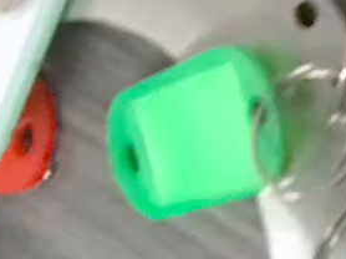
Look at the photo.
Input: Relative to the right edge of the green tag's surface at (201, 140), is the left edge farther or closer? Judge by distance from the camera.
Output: Farther.
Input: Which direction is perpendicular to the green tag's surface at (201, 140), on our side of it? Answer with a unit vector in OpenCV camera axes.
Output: (-0.77, 0.20, -0.61)
